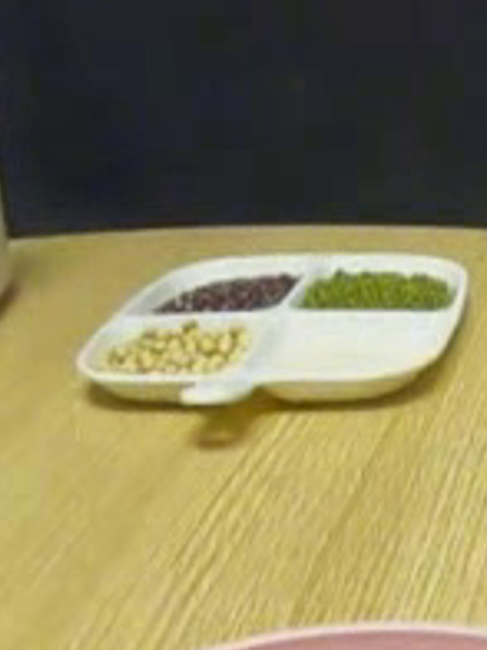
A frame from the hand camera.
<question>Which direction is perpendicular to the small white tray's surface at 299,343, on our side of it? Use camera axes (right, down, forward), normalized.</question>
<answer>[-0.11, -0.92, -0.37]</answer>
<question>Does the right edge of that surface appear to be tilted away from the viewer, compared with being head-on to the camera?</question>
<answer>no</answer>
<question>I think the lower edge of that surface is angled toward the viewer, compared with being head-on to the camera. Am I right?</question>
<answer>yes</answer>
